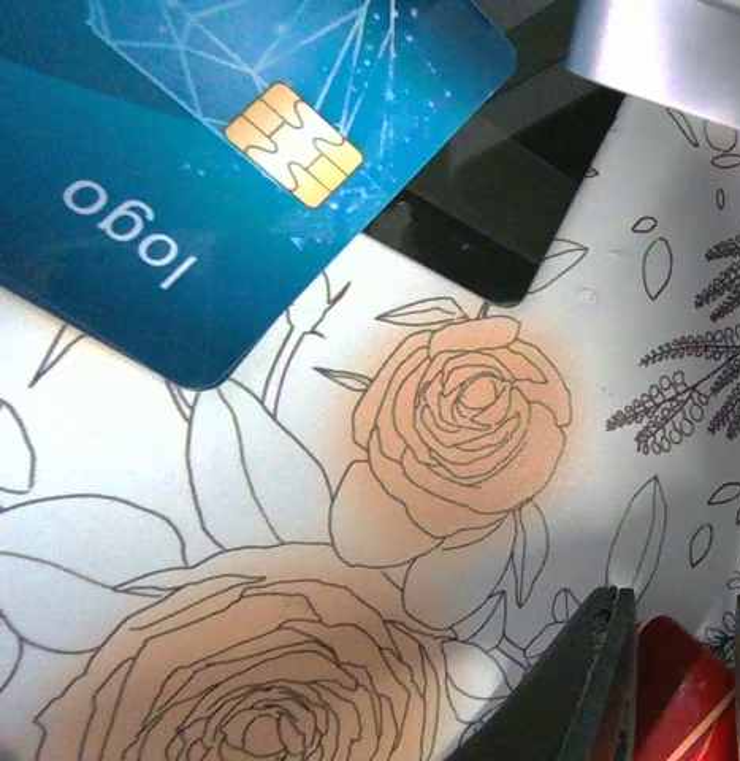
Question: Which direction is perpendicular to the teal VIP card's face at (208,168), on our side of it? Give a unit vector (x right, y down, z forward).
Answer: [0.13, 0.07, -0.99]

